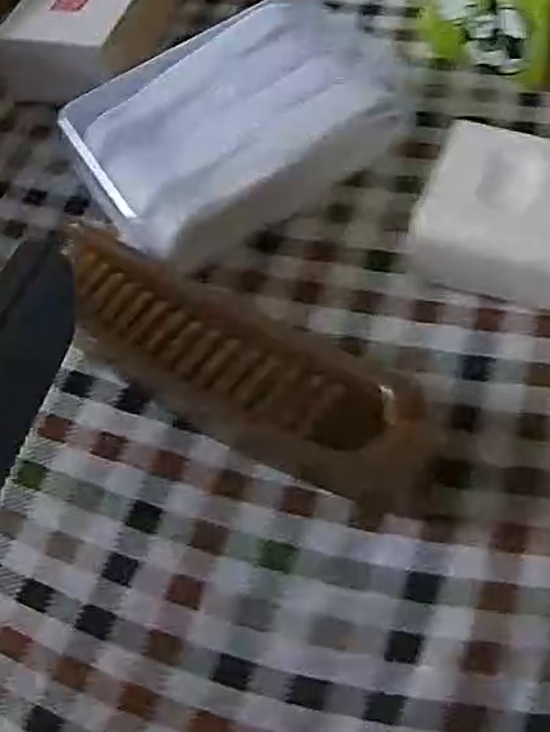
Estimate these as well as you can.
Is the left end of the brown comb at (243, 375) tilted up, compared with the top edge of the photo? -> yes
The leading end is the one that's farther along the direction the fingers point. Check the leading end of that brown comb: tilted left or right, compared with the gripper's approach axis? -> left
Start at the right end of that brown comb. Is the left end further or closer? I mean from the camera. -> further
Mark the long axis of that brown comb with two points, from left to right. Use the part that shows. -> (49, 255) and (446, 478)
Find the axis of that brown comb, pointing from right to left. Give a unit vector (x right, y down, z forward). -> x=-0.81, y=-0.45, z=0.38
